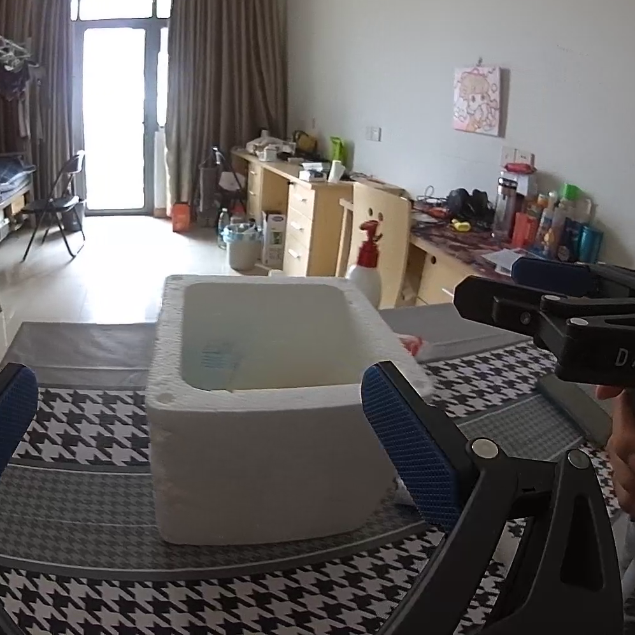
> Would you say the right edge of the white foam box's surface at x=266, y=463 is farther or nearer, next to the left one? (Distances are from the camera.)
Farther.
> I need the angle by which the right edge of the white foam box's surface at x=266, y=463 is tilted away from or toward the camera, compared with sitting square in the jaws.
0 deg.
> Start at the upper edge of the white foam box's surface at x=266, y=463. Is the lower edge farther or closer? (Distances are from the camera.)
Farther.
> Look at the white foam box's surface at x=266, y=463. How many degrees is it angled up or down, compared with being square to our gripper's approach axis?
Down by 5 deg.
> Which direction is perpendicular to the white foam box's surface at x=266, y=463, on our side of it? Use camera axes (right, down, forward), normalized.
x=0.28, y=0.49, z=-0.82
